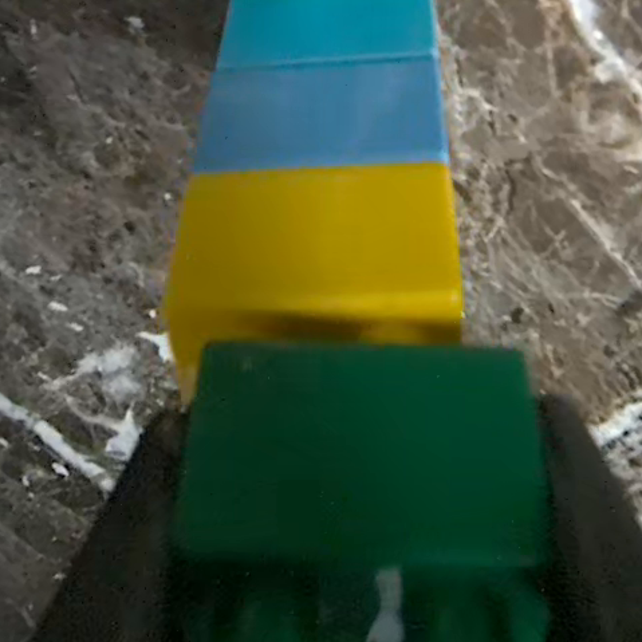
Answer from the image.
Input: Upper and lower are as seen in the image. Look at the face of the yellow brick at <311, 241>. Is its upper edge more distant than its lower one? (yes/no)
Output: yes
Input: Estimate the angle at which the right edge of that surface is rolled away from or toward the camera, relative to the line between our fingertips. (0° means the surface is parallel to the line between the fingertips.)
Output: 4 degrees toward the camera
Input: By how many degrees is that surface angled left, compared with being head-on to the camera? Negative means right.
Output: 7
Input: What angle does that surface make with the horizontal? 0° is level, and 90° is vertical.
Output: 84 degrees
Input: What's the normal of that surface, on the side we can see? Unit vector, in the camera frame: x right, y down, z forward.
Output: (-0.09, -0.54, -0.84)
